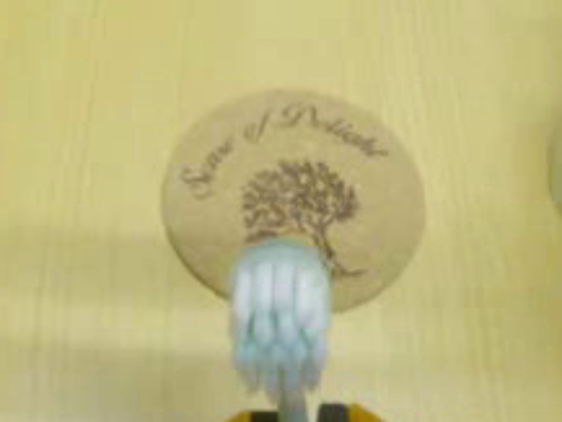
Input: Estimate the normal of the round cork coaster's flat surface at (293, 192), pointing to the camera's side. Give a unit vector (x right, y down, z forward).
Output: (0.07, -0.40, -0.91)
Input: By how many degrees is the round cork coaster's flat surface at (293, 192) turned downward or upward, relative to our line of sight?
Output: 25 degrees upward
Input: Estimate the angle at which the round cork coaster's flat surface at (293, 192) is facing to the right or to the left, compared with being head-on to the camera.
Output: 5 degrees to the right
